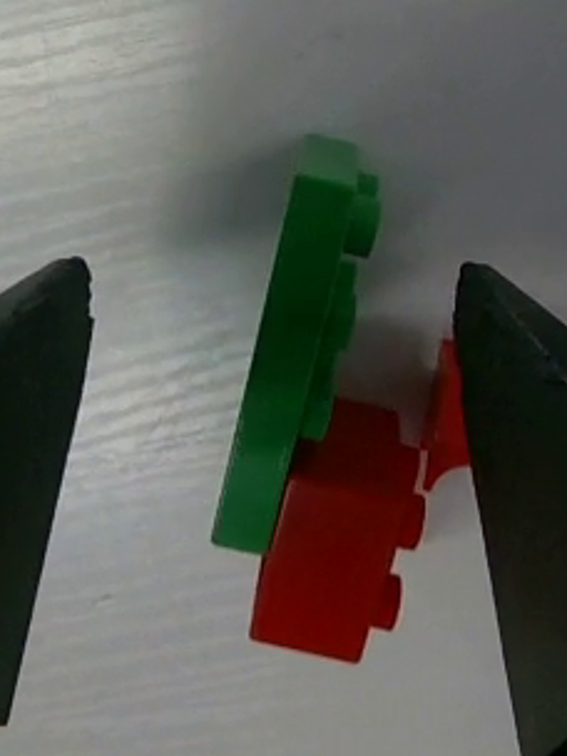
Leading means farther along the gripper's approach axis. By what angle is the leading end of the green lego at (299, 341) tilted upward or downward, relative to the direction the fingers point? 48° up.
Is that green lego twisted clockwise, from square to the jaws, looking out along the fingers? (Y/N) Y
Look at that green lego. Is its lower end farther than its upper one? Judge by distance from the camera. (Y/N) Y
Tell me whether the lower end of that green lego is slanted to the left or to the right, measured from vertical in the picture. Left.
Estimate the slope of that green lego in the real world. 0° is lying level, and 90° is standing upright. 5°.
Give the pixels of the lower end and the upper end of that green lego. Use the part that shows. (243, 553) and (351, 142)
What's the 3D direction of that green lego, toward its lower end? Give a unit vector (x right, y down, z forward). x=-0.24, y=0.91, z=0.35
